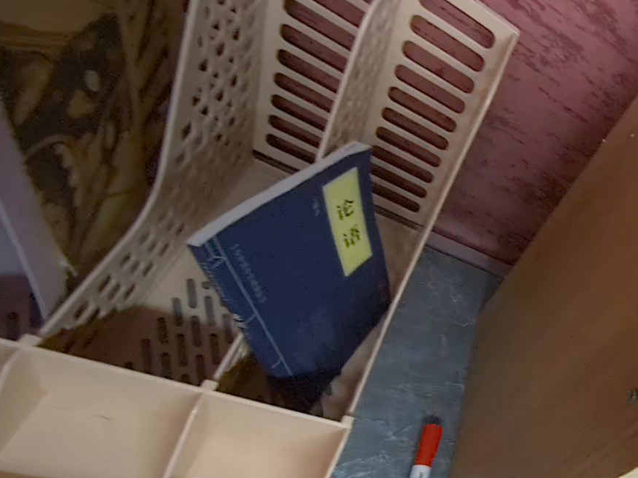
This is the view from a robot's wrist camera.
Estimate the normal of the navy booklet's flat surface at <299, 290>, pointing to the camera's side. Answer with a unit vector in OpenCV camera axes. (0.76, 0.30, -0.57)
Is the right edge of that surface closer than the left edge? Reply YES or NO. NO
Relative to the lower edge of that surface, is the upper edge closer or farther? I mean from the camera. closer
